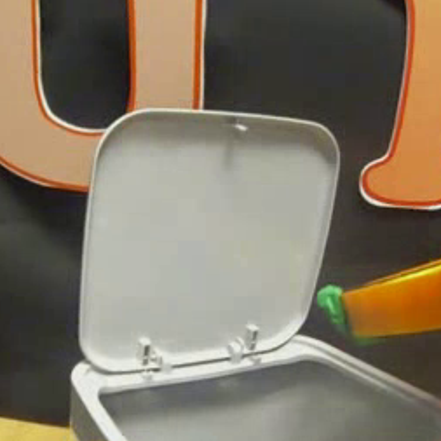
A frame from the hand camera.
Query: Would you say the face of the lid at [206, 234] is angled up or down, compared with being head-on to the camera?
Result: down
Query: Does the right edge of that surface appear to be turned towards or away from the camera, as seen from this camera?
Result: away from the camera
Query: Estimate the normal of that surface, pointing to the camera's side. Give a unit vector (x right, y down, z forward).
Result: (0.53, 0.29, -0.79)
